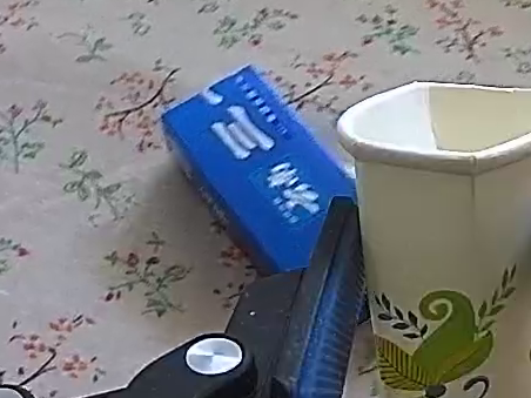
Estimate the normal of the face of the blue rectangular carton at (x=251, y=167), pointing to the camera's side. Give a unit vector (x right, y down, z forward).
(0.11, -0.52, -0.84)
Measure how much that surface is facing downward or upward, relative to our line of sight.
34 deg upward
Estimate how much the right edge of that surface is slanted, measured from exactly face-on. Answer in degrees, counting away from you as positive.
7
